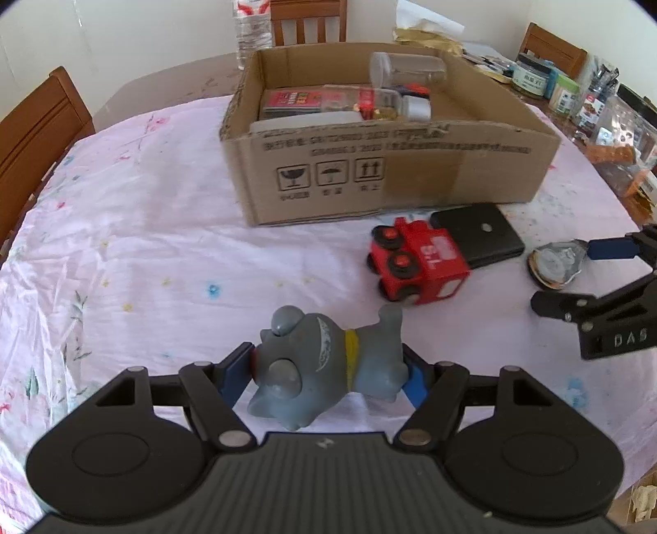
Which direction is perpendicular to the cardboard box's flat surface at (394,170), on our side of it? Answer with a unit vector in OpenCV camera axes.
x=0.15, y=0.81, z=-0.57
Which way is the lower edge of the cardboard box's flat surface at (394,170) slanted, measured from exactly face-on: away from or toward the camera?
Away from the camera.
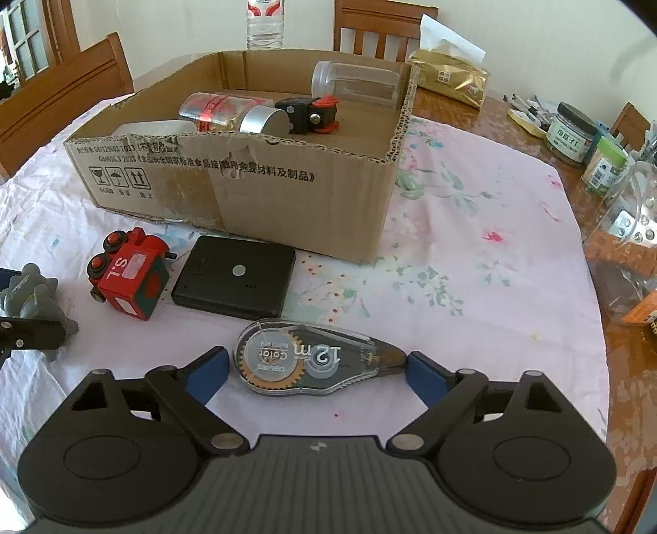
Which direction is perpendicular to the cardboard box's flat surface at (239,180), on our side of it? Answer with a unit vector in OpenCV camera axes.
x=-0.27, y=0.75, z=-0.60
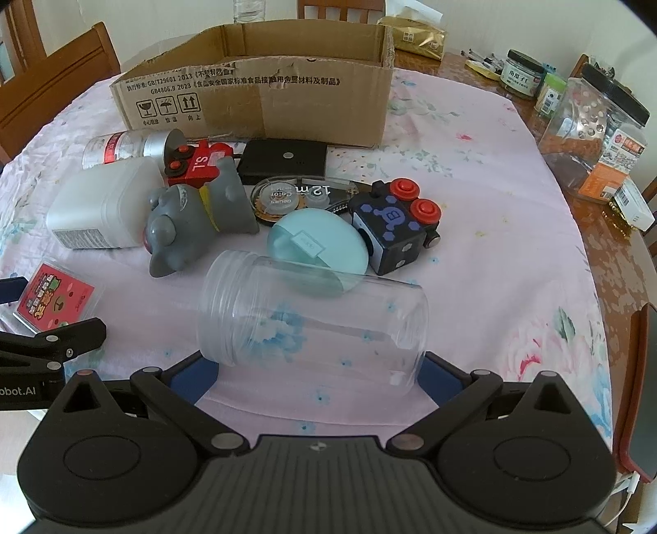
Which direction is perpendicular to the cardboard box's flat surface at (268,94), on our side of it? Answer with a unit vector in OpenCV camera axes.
x=-0.14, y=0.82, z=-0.55
